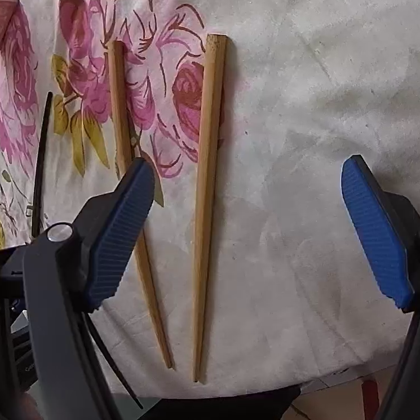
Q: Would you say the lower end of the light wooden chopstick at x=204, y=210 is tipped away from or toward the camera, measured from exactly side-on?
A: away from the camera
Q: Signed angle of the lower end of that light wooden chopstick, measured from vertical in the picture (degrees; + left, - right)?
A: 3
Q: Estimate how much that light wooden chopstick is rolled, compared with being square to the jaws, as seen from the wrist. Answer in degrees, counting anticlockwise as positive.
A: -5
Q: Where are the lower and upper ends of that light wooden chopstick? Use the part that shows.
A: x=198, y=381 and x=216, y=34
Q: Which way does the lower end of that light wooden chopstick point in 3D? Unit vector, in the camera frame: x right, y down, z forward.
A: x=-0.06, y=0.87, z=0.49
